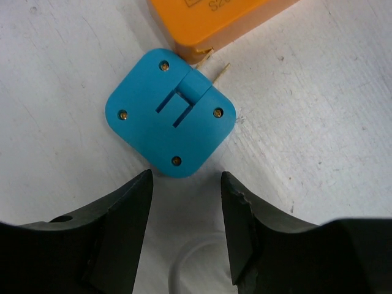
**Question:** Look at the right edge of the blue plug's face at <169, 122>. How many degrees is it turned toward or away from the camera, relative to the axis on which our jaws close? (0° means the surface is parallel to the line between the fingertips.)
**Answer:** 0 degrees.

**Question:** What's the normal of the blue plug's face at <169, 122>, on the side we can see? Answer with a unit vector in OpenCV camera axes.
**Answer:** x=0.00, y=0.04, z=-1.00

